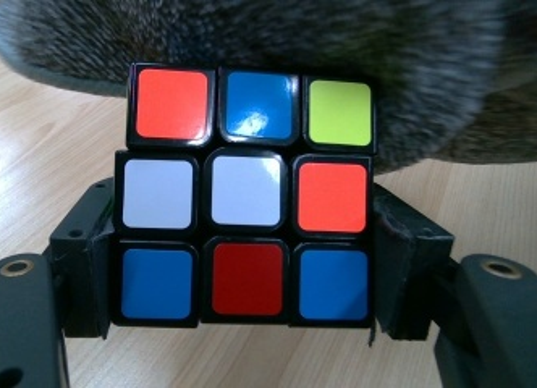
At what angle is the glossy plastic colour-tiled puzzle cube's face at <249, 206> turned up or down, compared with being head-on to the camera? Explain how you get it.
Normal (right, down, forward): (0.21, -0.08, -0.98)
Result: 3 degrees up

